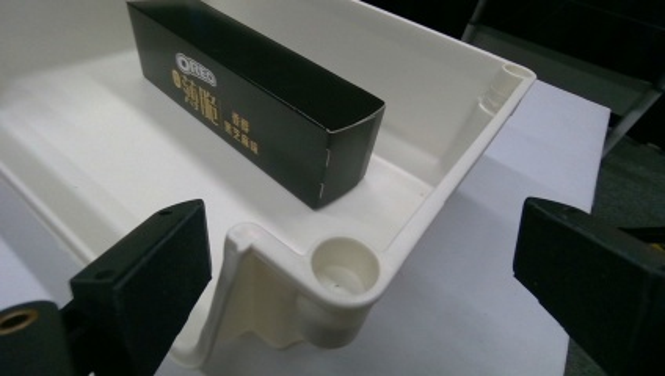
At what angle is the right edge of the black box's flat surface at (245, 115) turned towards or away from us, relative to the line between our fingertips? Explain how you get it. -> Normal (right, down, forward): x=-0.64, y=0.45, z=-0.62
Line between the fingertips: x=1.00, y=0.01, z=0.01
Result: 40° towards us
